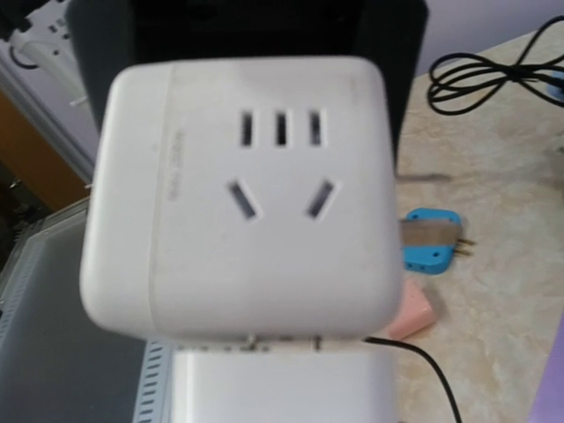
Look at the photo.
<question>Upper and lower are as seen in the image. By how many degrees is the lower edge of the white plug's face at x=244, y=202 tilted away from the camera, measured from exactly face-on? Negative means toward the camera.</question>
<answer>-25</answer>
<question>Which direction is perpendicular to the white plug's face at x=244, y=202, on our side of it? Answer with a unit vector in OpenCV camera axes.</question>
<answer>(-0.04, -0.41, -0.91)</answer>
